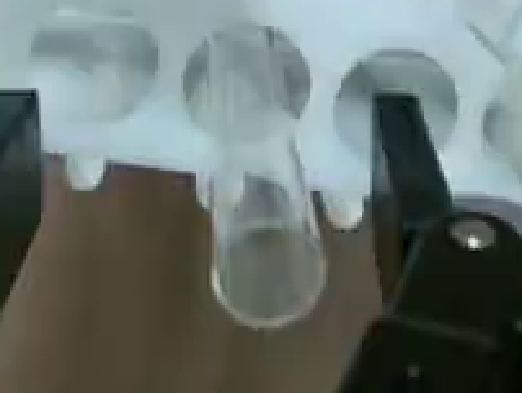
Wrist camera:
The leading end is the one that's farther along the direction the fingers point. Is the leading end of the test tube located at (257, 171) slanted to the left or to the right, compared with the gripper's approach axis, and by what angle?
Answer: Left by 8°
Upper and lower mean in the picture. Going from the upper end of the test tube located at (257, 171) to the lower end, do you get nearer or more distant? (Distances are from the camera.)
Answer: Nearer
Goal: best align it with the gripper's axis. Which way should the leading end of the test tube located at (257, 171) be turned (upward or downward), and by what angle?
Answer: Turn it down by 22°
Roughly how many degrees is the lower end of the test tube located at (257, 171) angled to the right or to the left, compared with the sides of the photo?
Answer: Right by 8°
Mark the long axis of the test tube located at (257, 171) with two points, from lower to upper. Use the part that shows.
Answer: (278, 327) and (238, 27)
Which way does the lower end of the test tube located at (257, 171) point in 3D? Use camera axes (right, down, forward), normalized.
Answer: x=0.11, y=0.76, z=-0.64
